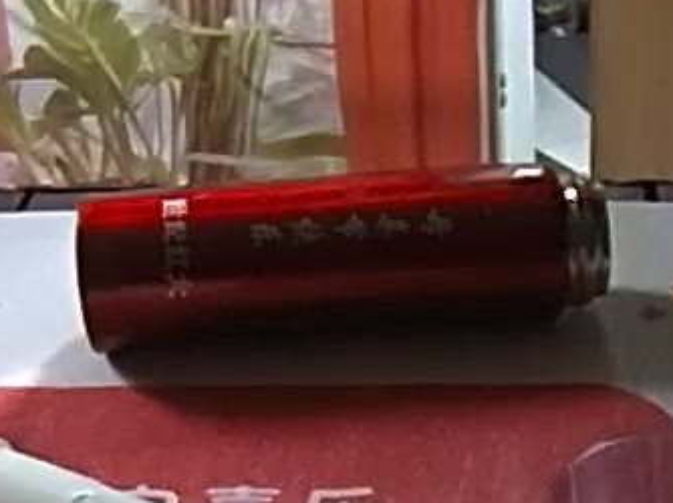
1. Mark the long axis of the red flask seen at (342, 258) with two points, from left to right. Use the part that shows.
(76, 282) and (609, 240)
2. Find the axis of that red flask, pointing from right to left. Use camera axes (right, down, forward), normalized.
(-1.00, 0.08, -0.03)
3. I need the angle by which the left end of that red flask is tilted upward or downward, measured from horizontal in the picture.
downward by 4 degrees
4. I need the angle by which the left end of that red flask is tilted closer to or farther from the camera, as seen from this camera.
closer to the camera by 2 degrees
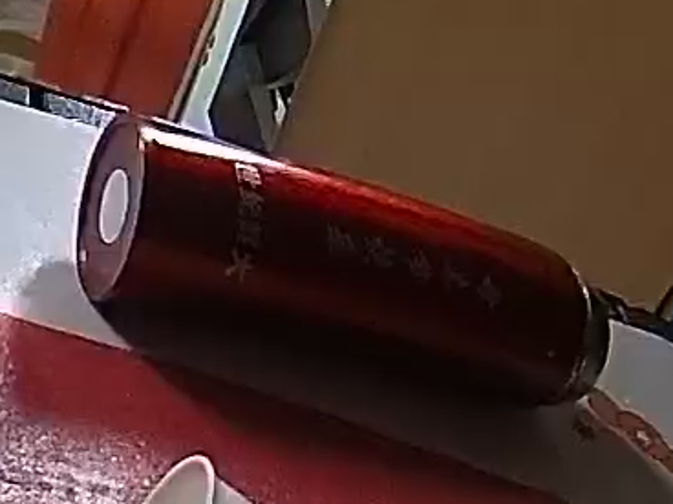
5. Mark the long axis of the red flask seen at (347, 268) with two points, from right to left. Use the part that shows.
(606, 355) and (80, 197)
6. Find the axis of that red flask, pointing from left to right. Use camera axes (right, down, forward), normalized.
(0.85, 0.22, 0.48)
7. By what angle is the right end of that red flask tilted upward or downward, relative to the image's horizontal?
downward by 17 degrees
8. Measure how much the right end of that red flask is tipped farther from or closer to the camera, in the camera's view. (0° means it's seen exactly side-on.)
farther from the camera by 30 degrees
